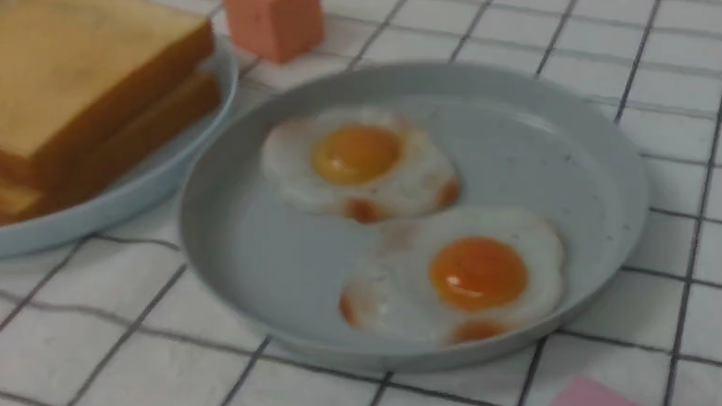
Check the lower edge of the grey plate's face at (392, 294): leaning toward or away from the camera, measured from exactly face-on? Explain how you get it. Normal (right, down, forward): (-0.15, -0.73, -0.66)
Result: toward the camera
